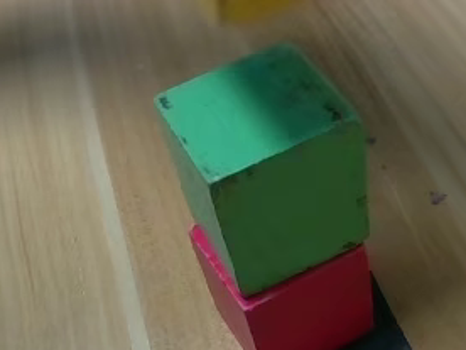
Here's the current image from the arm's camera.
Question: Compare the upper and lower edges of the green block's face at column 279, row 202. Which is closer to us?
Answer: the upper edge

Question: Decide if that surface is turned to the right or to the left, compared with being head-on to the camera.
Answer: to the right

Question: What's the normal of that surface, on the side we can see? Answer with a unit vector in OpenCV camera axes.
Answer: (0.35, 0.49, -0.80)

